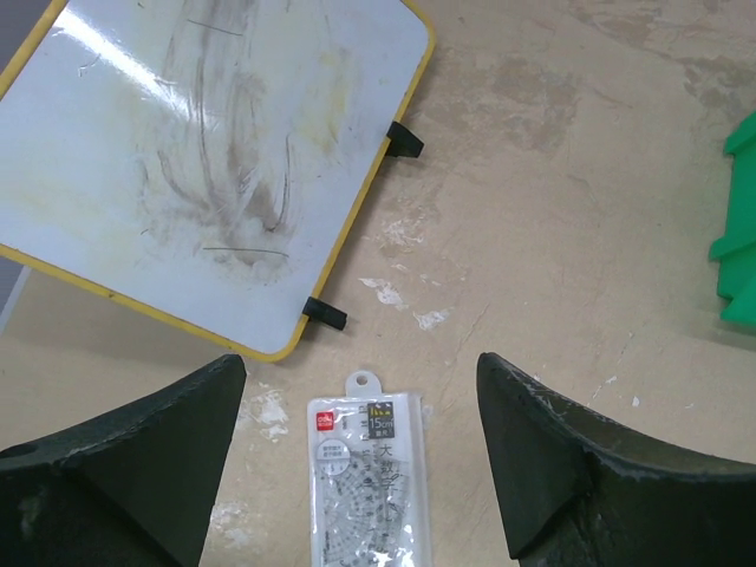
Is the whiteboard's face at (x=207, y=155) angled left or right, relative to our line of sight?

right

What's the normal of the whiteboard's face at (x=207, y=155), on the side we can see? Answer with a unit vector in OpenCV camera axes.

[0.49, 0.01, -0.87]

